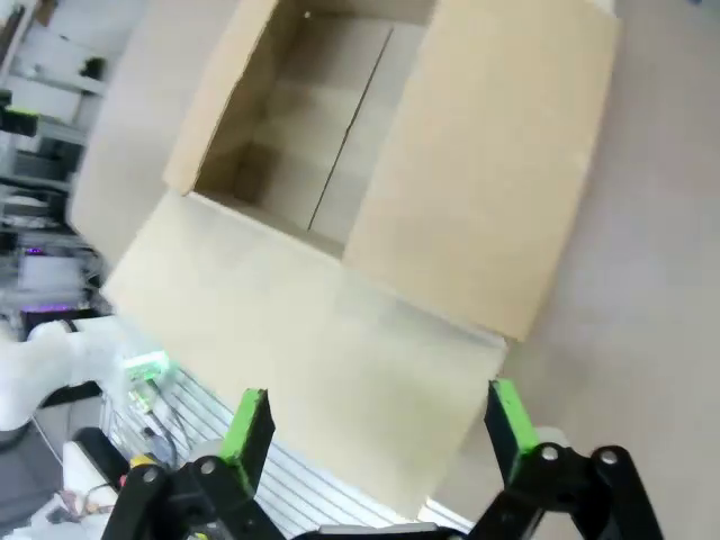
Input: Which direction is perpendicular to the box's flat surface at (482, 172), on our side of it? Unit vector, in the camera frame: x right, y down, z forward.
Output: x=-0.13, y=0.08, z=-0.99
